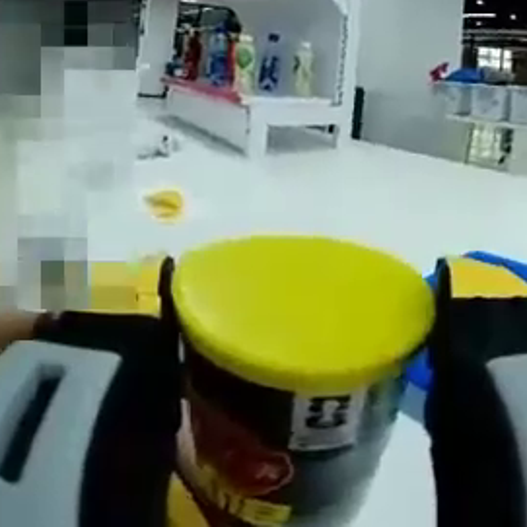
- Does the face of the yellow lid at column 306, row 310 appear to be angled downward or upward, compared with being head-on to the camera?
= Up.
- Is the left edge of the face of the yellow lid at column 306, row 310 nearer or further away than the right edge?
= Nearer.
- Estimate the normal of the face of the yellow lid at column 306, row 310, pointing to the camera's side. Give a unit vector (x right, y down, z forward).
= x=0.09, y=-0.83, z=-0.54
